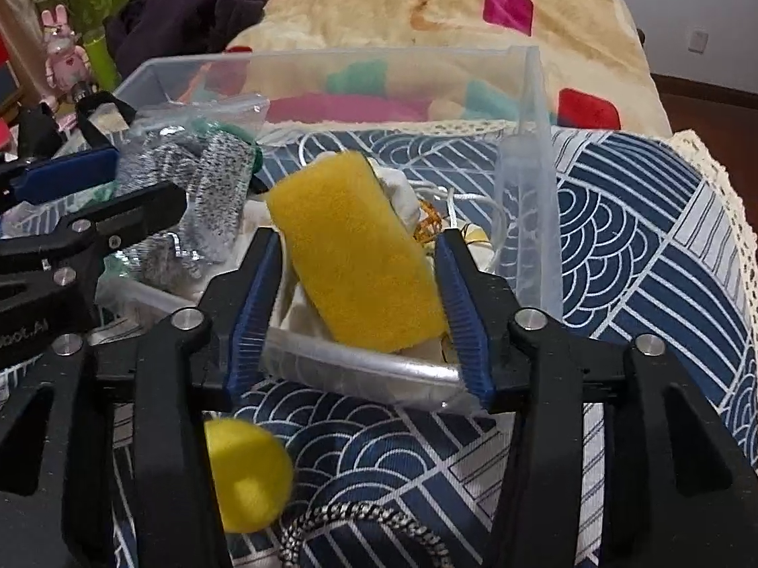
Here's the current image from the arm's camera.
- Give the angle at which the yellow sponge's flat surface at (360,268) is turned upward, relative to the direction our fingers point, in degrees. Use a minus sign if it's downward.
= 21
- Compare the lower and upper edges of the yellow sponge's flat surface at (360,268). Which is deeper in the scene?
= lower
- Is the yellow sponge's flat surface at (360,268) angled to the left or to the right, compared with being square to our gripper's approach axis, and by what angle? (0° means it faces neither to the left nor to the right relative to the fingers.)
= left by 4 degrees
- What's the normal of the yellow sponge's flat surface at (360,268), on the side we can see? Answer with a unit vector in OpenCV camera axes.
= (-0.01, 0.23, -0.97)
